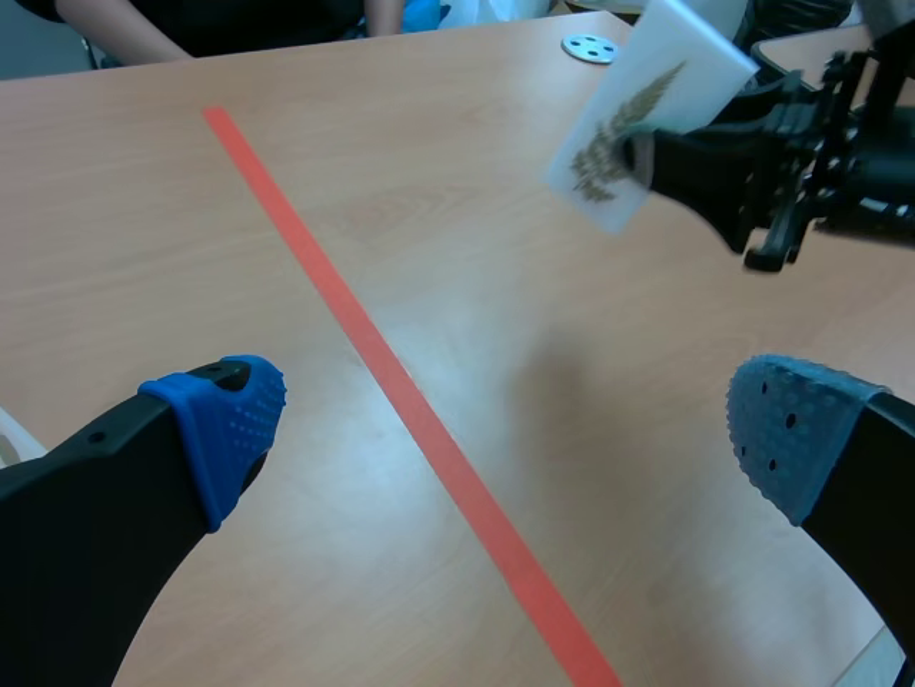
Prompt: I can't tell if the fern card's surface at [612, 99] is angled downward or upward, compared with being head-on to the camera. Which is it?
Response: Downward.

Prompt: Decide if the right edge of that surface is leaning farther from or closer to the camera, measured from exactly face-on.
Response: Closer to the camera.

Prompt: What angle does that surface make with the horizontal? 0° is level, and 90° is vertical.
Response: 84°.

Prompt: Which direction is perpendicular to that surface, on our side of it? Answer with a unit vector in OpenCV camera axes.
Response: (-0.41, 0.62, -0.66)

